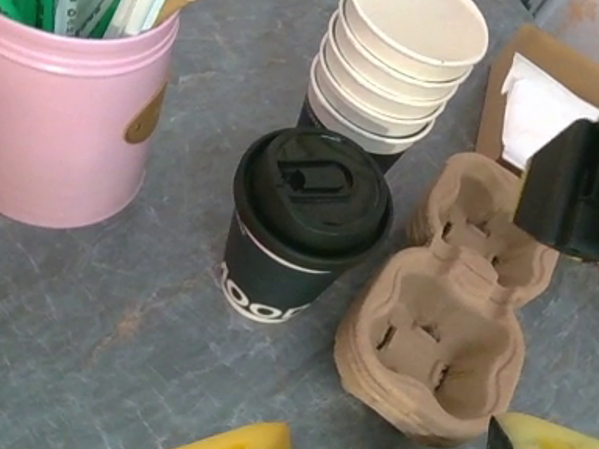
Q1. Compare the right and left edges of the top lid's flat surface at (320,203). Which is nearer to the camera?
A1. the left edge

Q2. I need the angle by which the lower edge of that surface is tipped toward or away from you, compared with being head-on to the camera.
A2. toward me by 32 deg

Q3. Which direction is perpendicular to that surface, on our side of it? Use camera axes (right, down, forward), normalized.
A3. [0.31, -0.47, -0.82]

